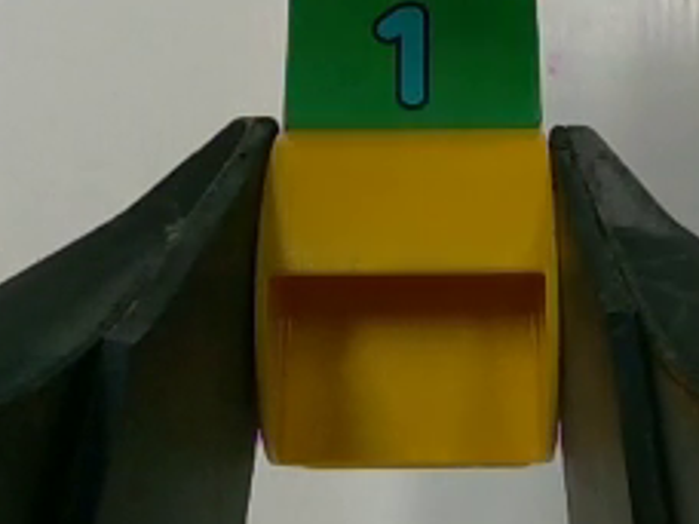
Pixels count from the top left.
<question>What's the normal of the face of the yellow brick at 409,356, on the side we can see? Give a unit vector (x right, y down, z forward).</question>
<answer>(-0.06, 0.26, -0.96)</answer>
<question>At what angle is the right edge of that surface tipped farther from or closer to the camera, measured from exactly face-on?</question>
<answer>1° closer to the camera</answer>
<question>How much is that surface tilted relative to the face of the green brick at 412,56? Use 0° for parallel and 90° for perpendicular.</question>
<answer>34°</answer>
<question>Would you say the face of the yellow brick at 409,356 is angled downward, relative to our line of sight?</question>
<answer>Yes</answer>
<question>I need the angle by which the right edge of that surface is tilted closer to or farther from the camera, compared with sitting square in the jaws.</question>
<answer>2° farther from the camera</answer>
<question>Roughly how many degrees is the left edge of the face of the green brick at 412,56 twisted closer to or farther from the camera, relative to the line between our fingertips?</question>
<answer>3° farther from the camera</answer>
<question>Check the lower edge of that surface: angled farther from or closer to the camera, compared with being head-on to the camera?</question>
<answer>Closer to the camera</answer>
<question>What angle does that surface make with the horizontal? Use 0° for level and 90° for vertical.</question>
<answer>13°</answer>
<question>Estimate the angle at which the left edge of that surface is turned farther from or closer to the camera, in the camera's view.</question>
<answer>7° farther from the camera</answer>
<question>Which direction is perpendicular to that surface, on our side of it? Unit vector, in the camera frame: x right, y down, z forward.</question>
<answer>(-0.15, -0.33, -0.93)</answer>
